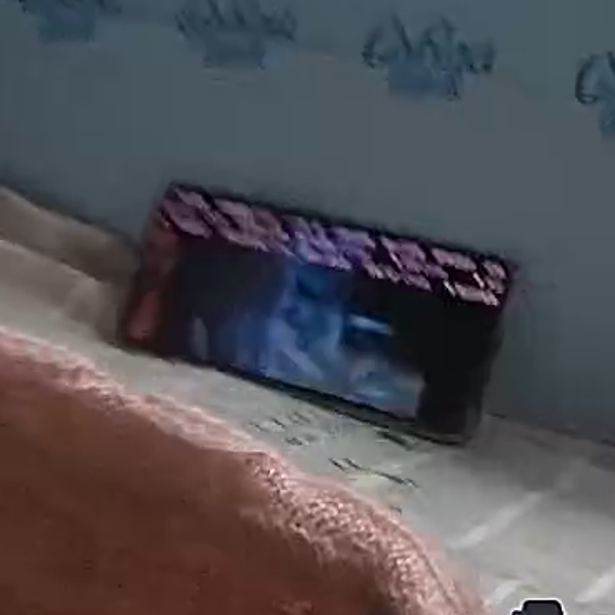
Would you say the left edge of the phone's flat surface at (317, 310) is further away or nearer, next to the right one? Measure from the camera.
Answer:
Further away
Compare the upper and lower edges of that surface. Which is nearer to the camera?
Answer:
Lower
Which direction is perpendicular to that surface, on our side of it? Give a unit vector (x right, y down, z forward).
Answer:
(-0.28, -0.35, -0.89)
